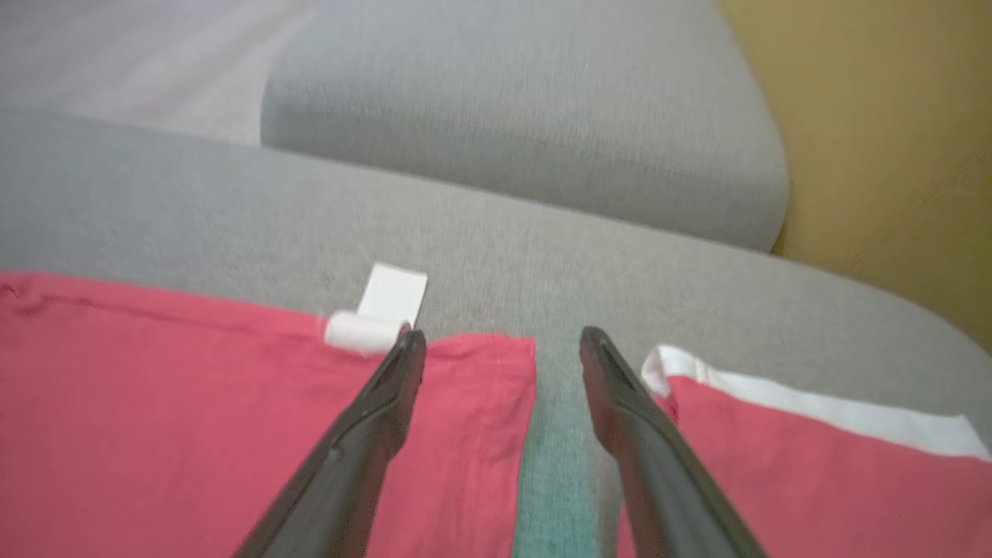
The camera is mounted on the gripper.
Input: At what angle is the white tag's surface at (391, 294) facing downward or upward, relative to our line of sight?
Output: 42 deg up.
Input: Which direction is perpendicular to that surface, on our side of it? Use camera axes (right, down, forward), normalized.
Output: x=0.13, y=-0.69, z=-0.71
